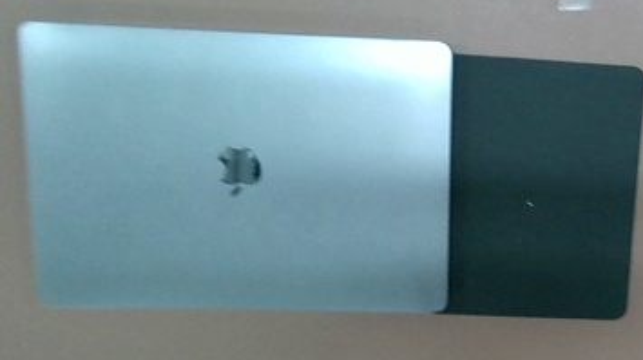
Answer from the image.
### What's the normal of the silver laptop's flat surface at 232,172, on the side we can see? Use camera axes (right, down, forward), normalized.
[-0.26, 0.20, -0.94]

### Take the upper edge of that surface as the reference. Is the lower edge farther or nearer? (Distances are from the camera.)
farther

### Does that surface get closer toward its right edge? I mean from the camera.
yep

